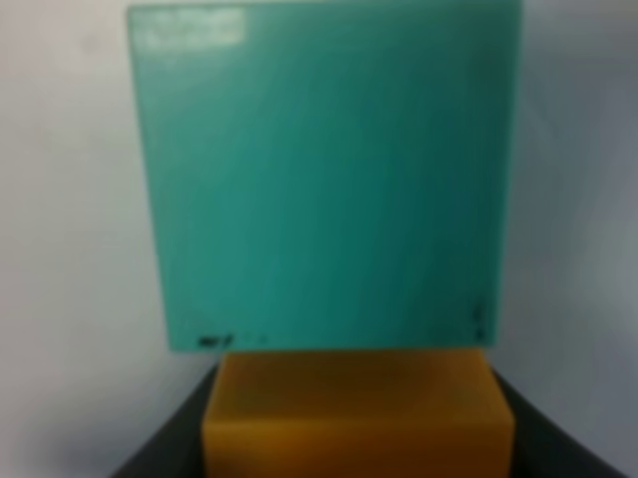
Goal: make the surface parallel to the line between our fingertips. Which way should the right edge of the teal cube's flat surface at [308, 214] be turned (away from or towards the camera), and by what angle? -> Turn it 1 deg away from the camera
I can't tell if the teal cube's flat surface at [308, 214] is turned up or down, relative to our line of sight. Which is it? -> Down
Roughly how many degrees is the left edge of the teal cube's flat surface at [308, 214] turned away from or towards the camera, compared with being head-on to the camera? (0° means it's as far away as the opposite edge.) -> 0 deg
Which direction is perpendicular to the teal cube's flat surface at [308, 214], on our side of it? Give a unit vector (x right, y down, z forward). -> (0.02, 0.32, -0.95)
